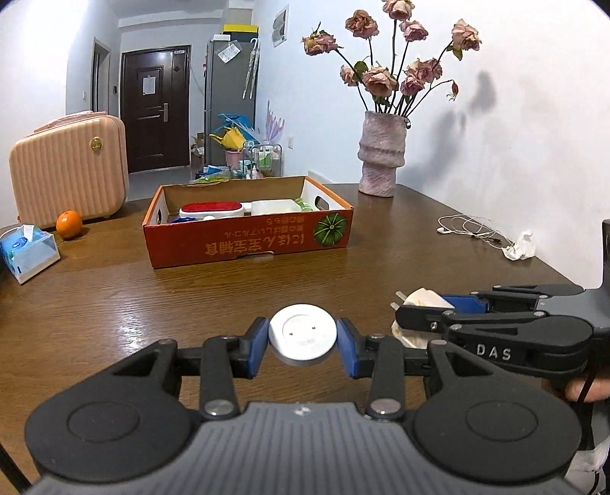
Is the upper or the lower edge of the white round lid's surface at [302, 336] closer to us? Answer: lower
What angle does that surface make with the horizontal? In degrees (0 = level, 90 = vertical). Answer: 11 degrees
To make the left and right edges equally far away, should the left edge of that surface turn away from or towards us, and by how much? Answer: turn it towards us by 3 degrees
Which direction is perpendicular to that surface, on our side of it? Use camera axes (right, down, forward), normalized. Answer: (-0.04, -0.79, -0.61)
